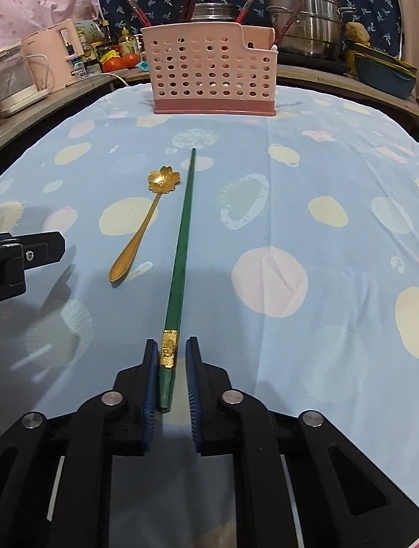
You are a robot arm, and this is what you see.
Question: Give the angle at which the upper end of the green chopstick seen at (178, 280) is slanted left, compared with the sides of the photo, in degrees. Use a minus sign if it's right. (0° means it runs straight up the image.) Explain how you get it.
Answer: Ends: upper (194, 148); lower (161, 412)
Result: -7

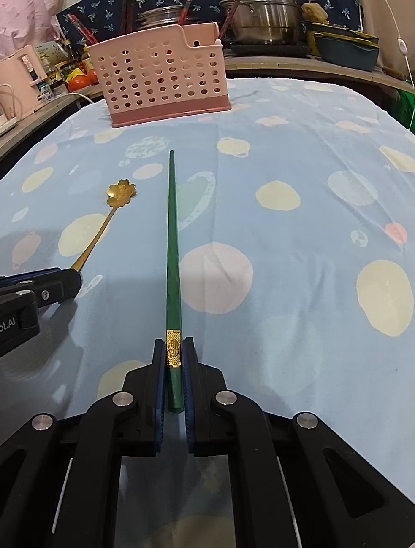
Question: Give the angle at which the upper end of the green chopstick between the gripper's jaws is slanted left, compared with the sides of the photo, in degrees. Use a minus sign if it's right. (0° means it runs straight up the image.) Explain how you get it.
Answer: Ends: upper (171, 150); lower (175, 412)
Result: 1

